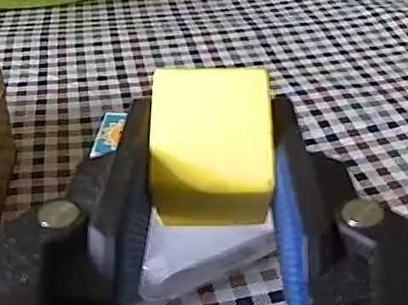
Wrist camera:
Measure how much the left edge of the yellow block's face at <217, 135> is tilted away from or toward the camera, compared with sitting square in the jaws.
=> 3 deg away from the camera
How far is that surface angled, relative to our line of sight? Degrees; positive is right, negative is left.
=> -1
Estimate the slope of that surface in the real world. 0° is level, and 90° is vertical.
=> 33 deg
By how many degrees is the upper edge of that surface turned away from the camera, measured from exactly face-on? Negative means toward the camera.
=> 19
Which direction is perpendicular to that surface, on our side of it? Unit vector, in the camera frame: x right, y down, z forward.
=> (-0.04, -0.30, -0.95)
